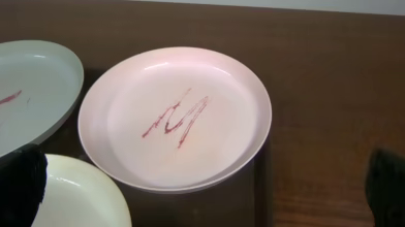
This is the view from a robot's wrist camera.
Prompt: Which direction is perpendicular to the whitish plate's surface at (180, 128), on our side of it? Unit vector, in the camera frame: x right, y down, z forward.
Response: [0.00, -0.66, -0.75]

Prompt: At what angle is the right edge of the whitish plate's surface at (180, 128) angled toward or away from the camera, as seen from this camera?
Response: toward by 4°

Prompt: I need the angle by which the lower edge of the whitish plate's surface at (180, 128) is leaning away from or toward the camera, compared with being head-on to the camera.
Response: toward by 39°

